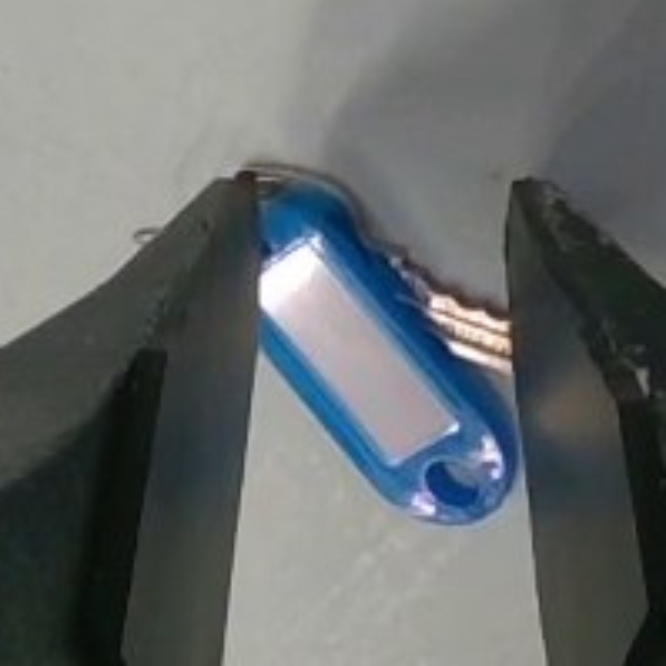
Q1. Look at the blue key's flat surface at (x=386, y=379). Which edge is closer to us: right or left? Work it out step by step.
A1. Normal (right, down, forward): (-0.47, 0.48, -0.74)
Result: Right.

